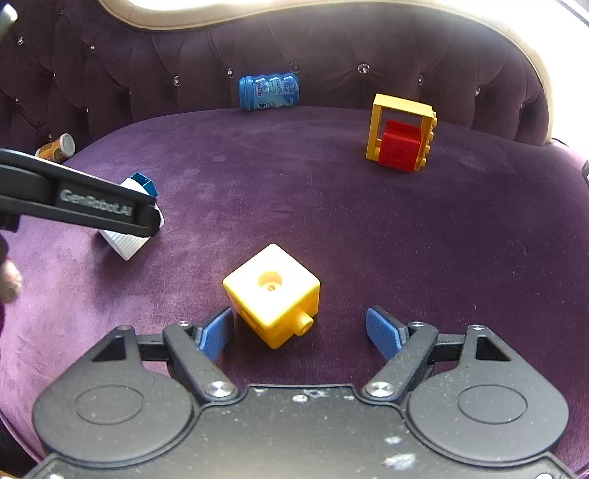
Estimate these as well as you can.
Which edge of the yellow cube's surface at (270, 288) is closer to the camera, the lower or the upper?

lower

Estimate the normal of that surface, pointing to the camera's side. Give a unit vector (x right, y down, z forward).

[-0.07, -0.61, -0.79]

